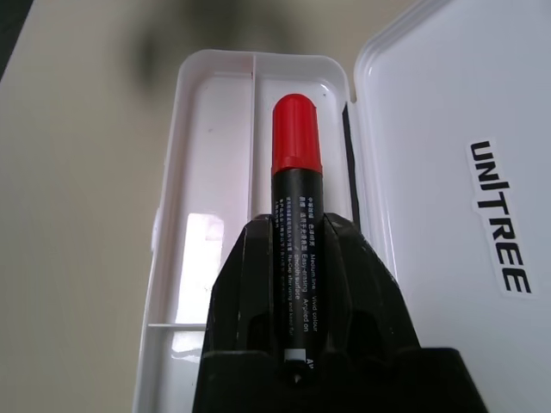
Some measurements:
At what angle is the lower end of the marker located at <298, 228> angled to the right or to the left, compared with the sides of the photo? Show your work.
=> Ends: lower <303, 368>; upper <293, 94>
Result: Right by 2 deg.
